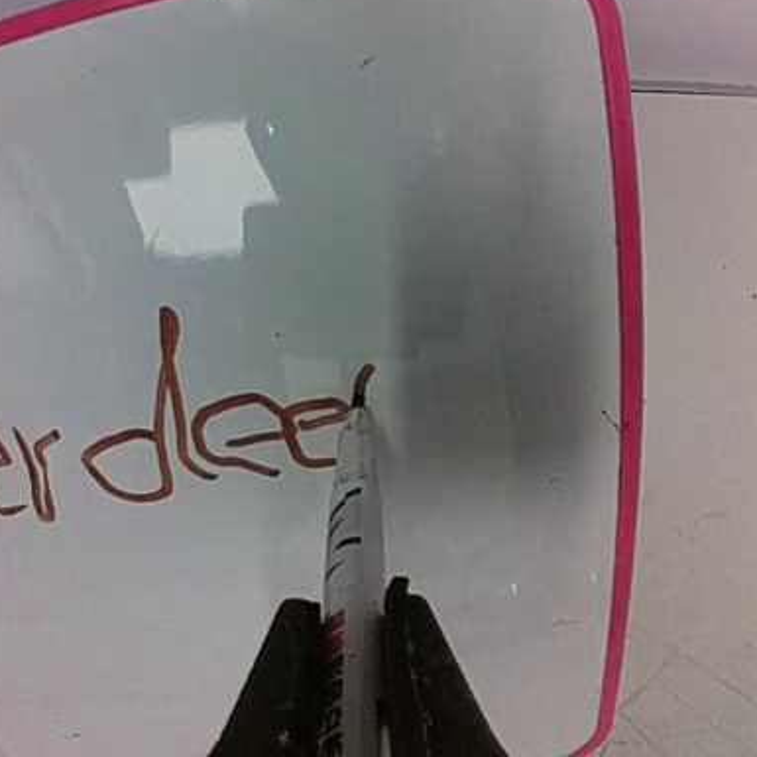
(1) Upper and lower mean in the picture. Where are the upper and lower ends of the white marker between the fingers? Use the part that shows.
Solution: (356,366) and (352,756)
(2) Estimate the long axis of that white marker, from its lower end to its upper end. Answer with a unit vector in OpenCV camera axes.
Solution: x=-0.03, y=-0.31, z=0.95
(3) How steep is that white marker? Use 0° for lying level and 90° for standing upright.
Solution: 43°
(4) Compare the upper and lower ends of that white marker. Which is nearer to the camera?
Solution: the lower end
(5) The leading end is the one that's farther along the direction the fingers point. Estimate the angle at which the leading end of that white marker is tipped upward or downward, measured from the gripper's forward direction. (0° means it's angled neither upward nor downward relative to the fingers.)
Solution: downward by 16°
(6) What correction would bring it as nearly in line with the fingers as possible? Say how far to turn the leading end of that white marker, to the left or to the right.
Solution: turn it to the left by 1°
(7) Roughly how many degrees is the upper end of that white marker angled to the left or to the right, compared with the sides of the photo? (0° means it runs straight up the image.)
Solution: to the right by 1°
